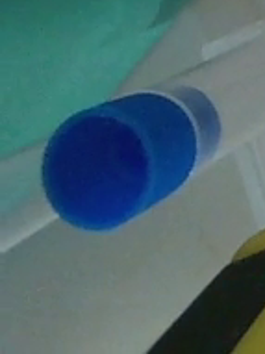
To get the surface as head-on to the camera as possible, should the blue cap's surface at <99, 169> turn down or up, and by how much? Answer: Turn it 19° up
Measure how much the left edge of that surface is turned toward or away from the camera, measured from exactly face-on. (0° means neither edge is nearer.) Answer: 28° away
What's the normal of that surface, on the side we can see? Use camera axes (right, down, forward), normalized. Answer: [-0.43, 0.30, -0.85]
